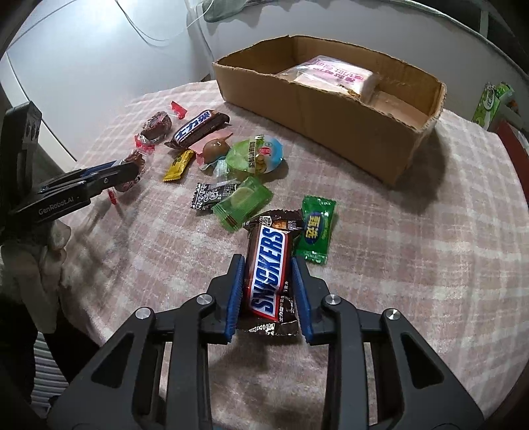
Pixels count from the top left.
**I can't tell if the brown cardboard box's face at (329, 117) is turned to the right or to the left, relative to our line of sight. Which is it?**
Left.

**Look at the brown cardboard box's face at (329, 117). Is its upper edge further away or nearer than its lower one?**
Nearer.

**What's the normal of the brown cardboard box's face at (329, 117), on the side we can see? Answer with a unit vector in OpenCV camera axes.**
(-0.69, 0.71, -0.16)

